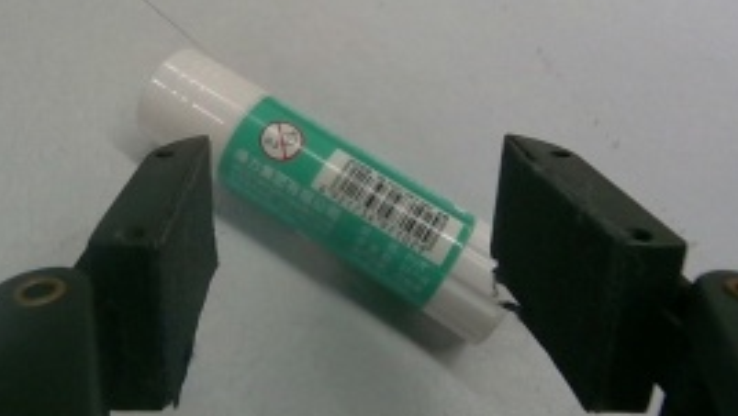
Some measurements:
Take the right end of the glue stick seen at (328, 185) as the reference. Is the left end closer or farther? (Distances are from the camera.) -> farther
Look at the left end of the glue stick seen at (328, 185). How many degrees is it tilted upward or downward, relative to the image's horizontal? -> up by 34°
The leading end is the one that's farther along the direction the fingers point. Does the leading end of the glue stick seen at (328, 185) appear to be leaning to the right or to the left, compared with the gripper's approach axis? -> left
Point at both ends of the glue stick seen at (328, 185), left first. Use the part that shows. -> (156, 70) and (507, 307)
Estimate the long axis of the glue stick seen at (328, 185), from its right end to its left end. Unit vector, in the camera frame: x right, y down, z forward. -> [-0.83, -0.56, 0.08]
